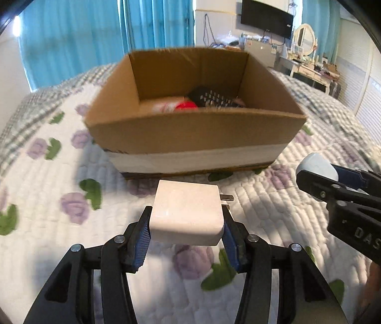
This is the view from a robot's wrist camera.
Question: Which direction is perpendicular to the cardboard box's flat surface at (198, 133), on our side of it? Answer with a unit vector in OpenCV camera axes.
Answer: x=0.12, y=0.81, z=-0.57

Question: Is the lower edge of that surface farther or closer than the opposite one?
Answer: Farther.

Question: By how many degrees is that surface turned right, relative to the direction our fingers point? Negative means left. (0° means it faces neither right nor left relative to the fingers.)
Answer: 8

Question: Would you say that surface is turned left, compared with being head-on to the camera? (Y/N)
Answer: N

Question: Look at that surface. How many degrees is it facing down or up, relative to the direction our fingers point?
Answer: 42 degrees down.

